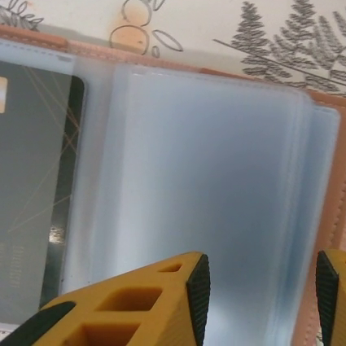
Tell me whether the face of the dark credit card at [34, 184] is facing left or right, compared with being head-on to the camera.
Left

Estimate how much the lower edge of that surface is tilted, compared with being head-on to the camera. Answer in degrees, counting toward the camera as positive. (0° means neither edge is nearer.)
-15

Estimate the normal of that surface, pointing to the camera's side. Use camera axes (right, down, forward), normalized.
[-0.26, 0.19, -0.95]

